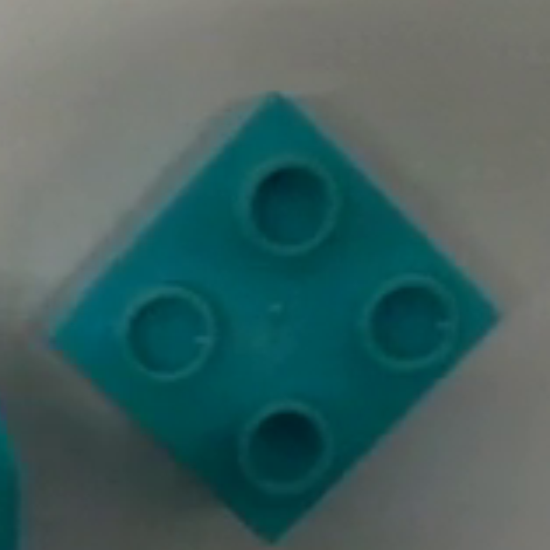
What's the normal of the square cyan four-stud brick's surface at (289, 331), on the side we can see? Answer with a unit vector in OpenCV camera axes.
x=0.28, y=0.03, z=-0.96
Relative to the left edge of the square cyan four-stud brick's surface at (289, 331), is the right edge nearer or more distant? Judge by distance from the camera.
more distant
